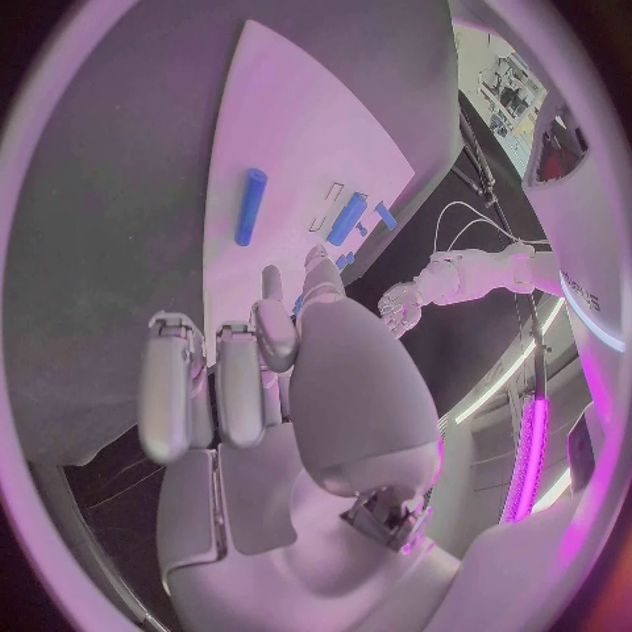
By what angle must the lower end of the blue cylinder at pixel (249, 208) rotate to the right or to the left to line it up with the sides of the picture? turn it 13° to the right
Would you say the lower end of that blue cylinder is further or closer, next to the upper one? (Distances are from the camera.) further
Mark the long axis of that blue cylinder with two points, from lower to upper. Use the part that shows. (241, 245) and (259, 170)
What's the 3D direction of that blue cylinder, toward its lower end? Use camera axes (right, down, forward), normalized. [-0.47, 0.49, 0.74]
